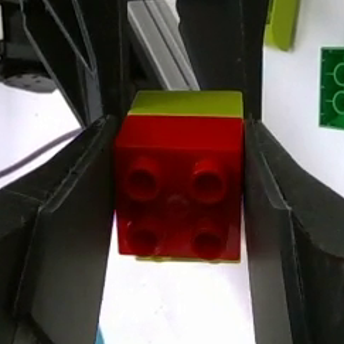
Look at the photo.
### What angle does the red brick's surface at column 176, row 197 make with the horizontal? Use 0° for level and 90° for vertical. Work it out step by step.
Normal (right, down, forward): x=-0.12, y=0.36, z=-0.92
Up: x=-0.85, y=0.07, z=-0.52
Result: 52 degrees

